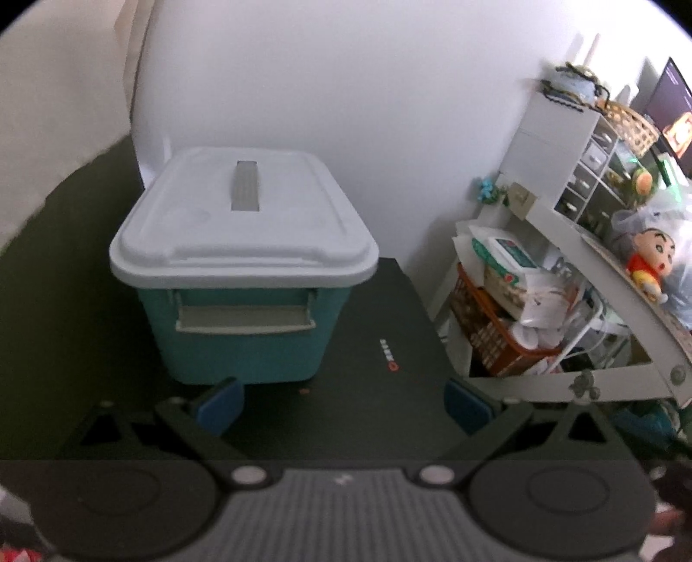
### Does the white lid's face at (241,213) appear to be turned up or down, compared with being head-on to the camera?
up

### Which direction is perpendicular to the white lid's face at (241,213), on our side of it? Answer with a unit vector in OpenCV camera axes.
x=0.20, y=-0.77, z=-0.61

